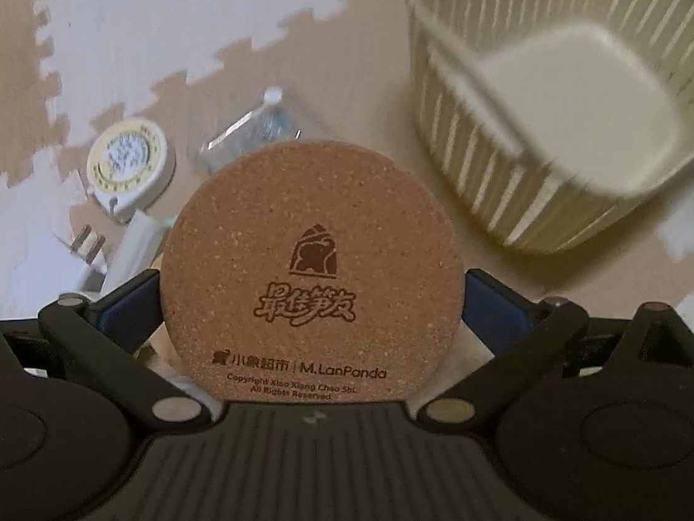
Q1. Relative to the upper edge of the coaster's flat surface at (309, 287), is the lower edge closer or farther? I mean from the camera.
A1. farther

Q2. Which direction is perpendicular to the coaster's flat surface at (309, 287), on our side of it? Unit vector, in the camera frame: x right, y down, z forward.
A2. (0.04, 0.10, -0.99)

